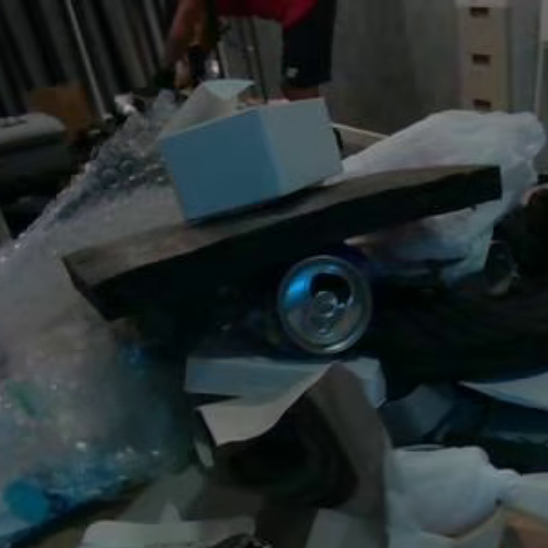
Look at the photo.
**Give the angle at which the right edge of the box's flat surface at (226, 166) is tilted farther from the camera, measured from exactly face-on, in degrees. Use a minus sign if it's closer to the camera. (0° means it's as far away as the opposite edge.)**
-26

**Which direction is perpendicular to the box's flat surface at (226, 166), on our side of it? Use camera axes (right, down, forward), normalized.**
(-0.39, 0.23, -0.89)

